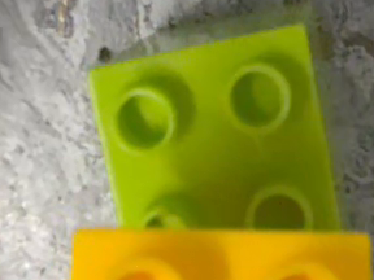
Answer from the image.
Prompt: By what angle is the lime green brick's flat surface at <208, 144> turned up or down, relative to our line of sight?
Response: 6° down

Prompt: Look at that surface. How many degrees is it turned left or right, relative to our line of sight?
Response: 6° left

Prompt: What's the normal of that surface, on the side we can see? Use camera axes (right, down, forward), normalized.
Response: x=-0.13, y=0.09, z=-0.99

